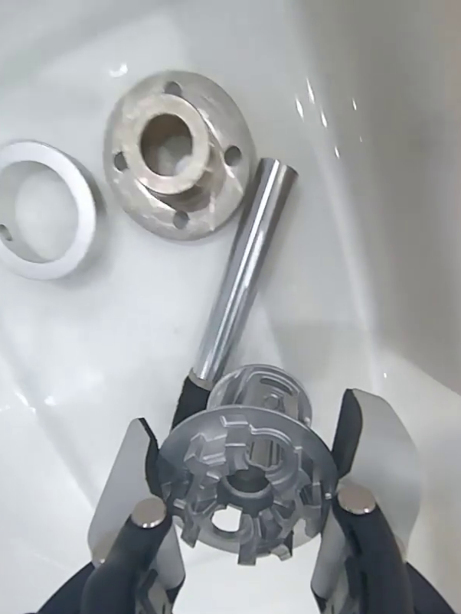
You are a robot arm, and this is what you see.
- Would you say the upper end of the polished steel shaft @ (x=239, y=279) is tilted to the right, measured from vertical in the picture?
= Yep
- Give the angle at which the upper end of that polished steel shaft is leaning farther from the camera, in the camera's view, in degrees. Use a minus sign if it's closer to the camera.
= -5
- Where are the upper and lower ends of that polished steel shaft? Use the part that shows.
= (x=278, y=160) and (x=206, y=384)
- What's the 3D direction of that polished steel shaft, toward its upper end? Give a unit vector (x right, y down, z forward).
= [0.31, -0.94, -0.16]
